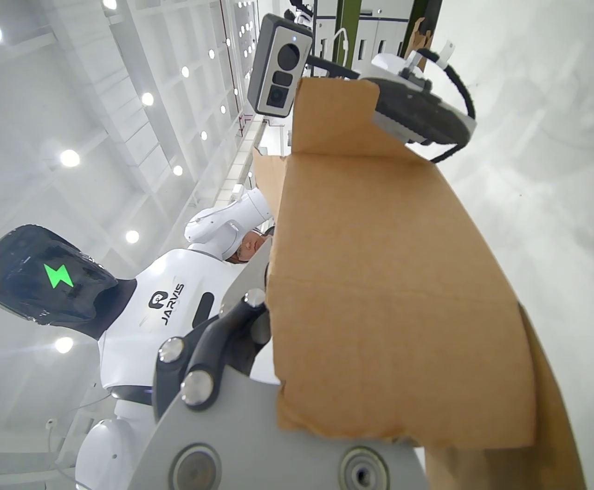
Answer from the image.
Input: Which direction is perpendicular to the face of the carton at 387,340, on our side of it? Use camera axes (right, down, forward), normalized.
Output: [0.02, -0.41, -0.91]
